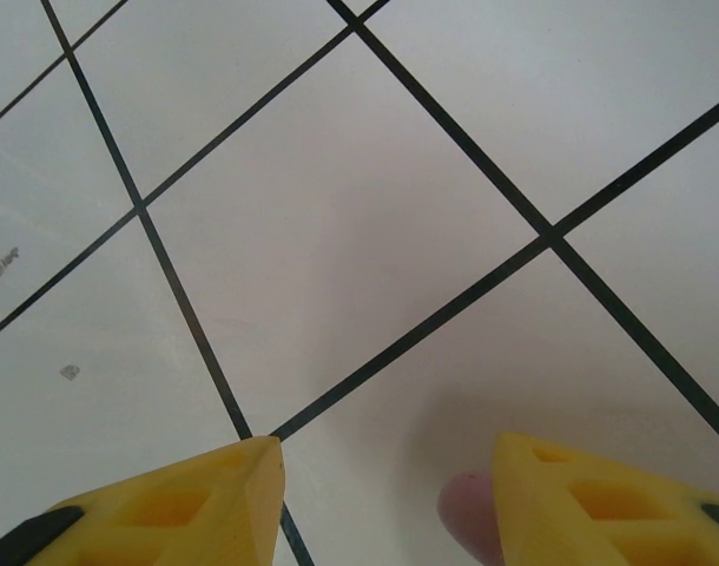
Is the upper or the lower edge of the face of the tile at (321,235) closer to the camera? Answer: The lower edge
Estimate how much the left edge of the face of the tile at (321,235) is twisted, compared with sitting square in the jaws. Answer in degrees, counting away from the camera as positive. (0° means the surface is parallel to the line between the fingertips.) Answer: 18
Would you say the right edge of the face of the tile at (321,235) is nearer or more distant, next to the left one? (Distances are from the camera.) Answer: Nearer
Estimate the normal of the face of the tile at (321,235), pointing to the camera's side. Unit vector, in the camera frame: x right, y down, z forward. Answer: (-0.35, -0.25, -0.90)
